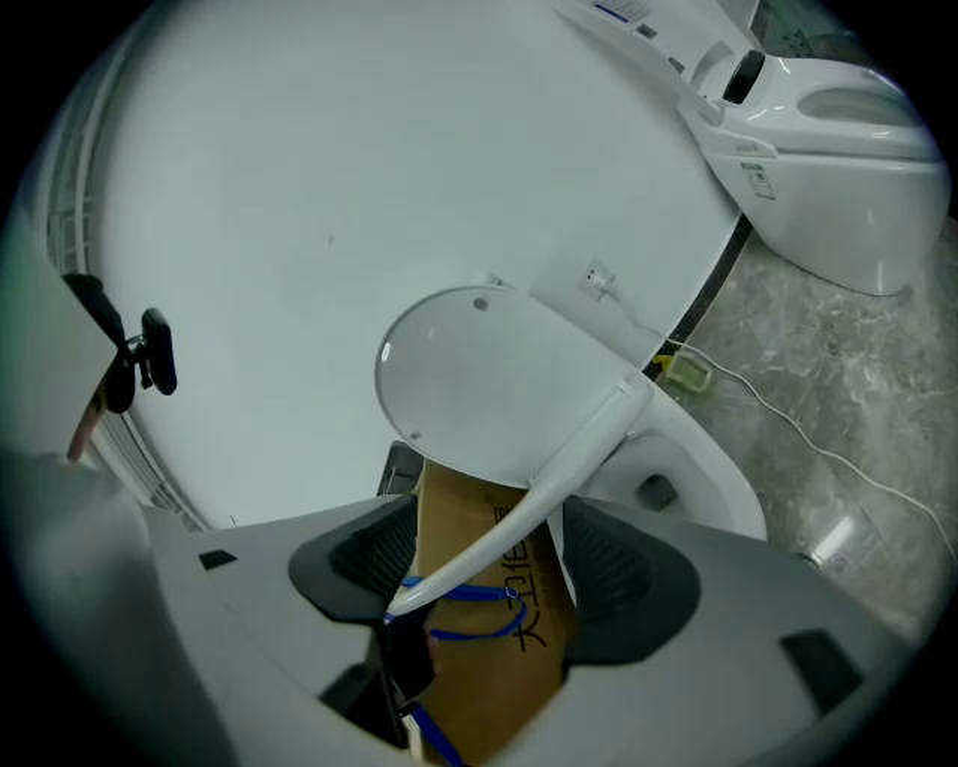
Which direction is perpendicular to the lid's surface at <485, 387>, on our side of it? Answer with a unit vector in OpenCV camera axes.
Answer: x=-0.02, y=0.50, z=-0.86
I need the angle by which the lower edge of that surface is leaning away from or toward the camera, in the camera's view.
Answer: 31° away from the camera
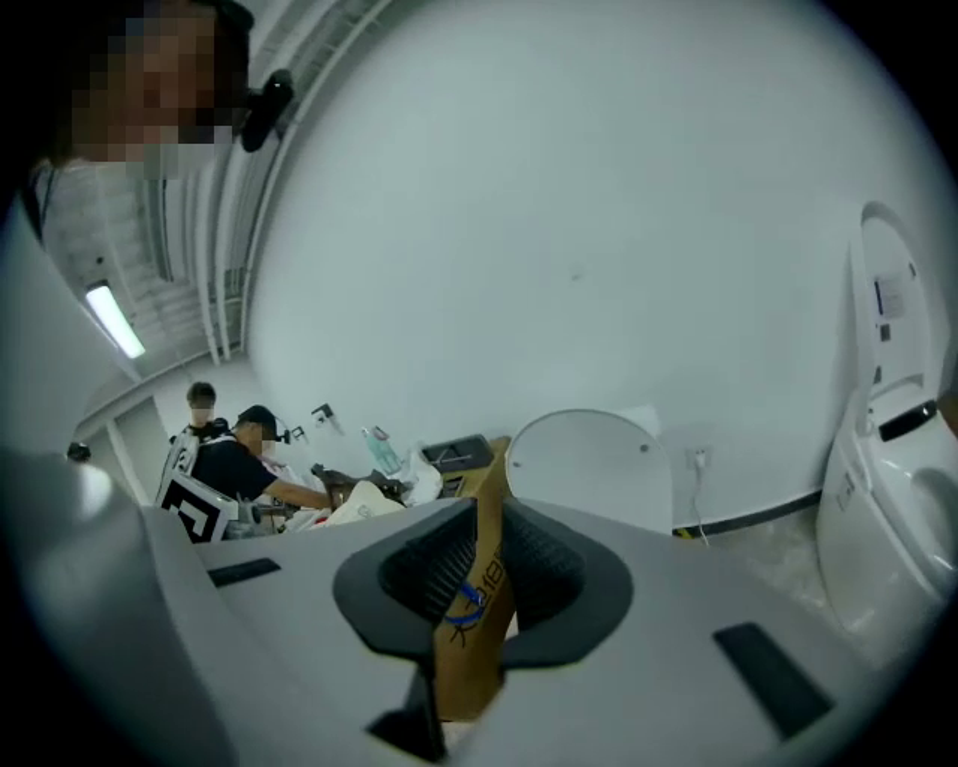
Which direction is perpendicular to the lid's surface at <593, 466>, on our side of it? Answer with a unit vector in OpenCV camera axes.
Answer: x=-0.52, y=0.29, z=-0.81
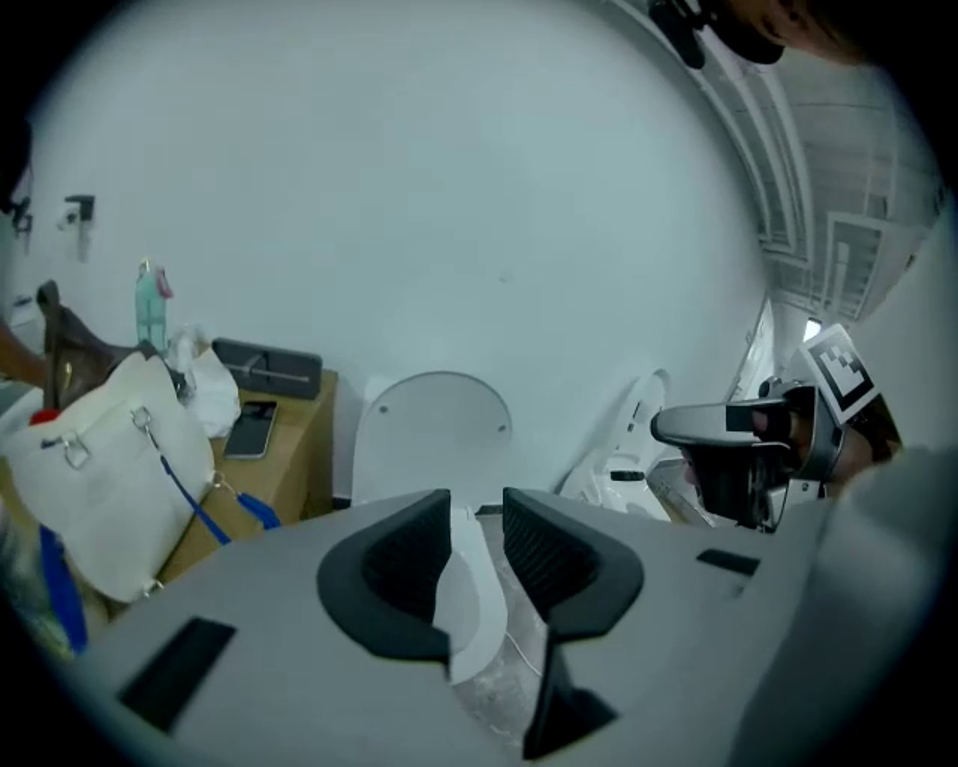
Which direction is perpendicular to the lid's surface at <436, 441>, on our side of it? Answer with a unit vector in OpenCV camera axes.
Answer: x=0.30, y=0.34, z=-0.89
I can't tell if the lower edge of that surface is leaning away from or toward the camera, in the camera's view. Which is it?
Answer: away from the camera
